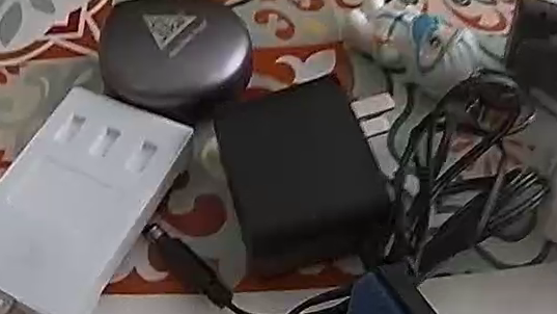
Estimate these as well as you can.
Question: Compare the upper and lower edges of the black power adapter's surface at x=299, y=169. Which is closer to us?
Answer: the lower edge

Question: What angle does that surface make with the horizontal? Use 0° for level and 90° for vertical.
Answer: 7°

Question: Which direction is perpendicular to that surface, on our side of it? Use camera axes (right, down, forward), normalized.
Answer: [-0.05, -0.49, -0.87]

